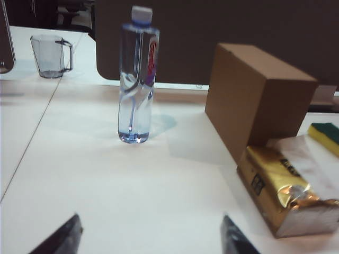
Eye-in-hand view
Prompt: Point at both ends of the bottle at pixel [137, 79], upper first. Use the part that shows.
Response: [142, 7] and [132, 143]

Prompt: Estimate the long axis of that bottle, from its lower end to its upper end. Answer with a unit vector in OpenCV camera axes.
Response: x=0.14, y=-0.85, z=-0.51

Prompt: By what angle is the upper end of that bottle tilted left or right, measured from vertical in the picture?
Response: right by 4°

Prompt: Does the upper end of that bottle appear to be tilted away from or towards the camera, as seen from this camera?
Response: towards

